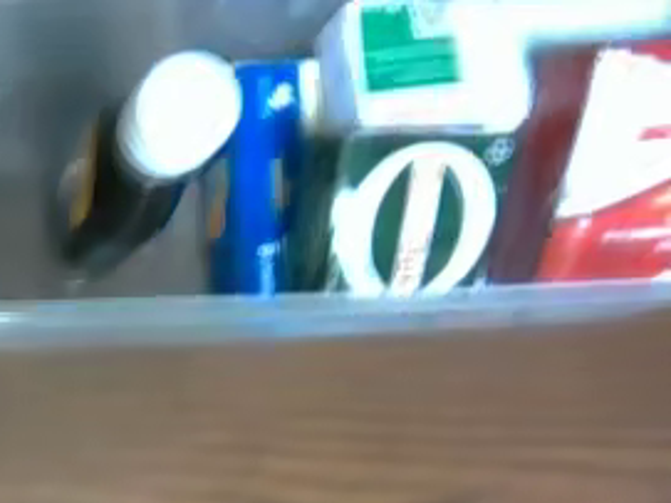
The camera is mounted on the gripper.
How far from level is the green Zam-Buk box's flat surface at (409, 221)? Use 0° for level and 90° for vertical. 22 degrees
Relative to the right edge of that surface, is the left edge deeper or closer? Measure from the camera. closer
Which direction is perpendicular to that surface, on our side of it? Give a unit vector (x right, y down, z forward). x=0.50, y=0.10, z=-0.86
